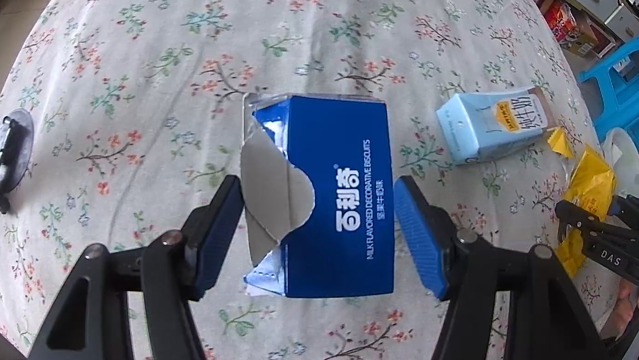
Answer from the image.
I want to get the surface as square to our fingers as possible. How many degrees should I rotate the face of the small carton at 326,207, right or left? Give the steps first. Normal (right, down, forward): [0.13, -0.20, -0.97]
Fingers: [-0.02, -0.49, 0.87]
Result: turn it left by 9°
